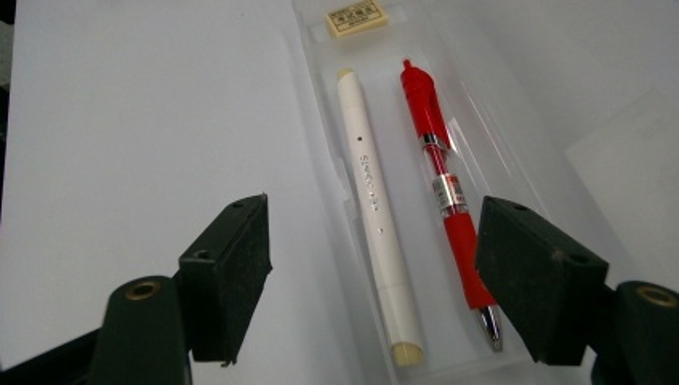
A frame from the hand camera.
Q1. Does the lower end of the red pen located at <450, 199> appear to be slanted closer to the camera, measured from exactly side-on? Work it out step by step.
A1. Ends: lower <492, 351>; upper <410, 58>
Axis, upper to lower (right, down, forward): (0.11, 0.89, -0.44)
Result: yes

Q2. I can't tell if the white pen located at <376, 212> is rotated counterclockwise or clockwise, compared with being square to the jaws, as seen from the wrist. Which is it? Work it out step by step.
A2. Ends: upper <343, 69>; lower <410, 365>
Axis, lower to upper (right, down, forward): (-0.16, -0.88, 0.45)
Fingers: (-0.01, -0.29, 0.96)
Result: CCW

